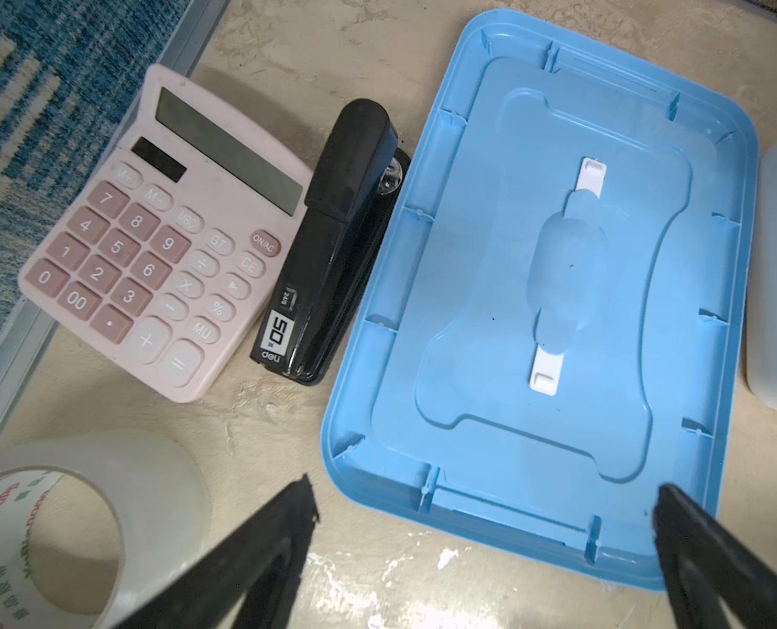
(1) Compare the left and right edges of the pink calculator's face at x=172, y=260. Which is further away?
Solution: Left.
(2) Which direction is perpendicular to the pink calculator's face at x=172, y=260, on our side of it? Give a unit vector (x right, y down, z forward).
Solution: [-0.20, -0.04, -0.98]
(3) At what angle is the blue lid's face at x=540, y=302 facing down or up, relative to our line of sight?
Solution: Up by 12 degrees.
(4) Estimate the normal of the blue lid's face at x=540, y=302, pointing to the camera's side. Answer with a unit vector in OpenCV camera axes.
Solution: [-0.13, -0.16, -0.98]
